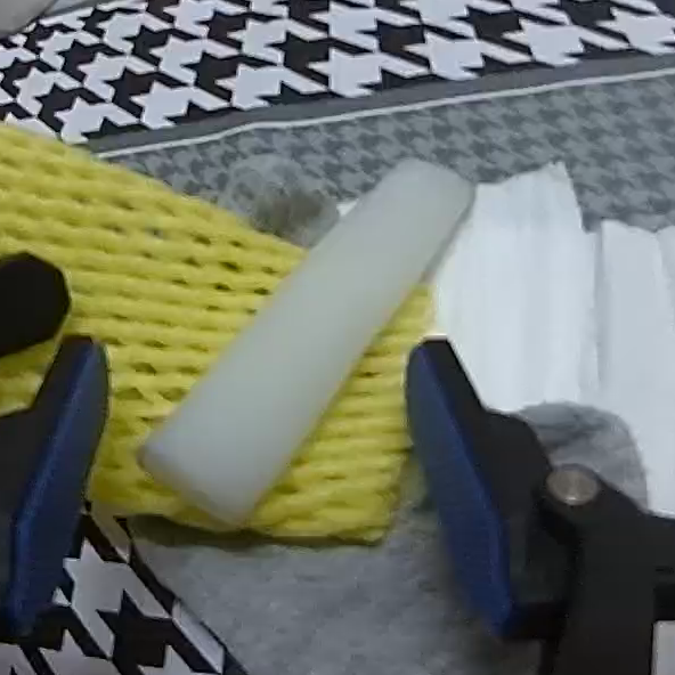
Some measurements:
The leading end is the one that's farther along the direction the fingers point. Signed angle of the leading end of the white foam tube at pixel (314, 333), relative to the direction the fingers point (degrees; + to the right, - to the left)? 34
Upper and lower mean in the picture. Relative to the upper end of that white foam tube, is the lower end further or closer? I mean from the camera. Closer
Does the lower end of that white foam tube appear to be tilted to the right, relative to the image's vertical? Nope
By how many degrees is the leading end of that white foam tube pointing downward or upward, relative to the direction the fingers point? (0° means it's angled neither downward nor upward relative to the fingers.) 20 degrees up
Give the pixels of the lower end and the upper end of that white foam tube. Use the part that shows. (181, 499) and (440, 161)
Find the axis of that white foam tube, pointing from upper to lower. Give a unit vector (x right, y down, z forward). (-0.46, 0.64, -0.62)
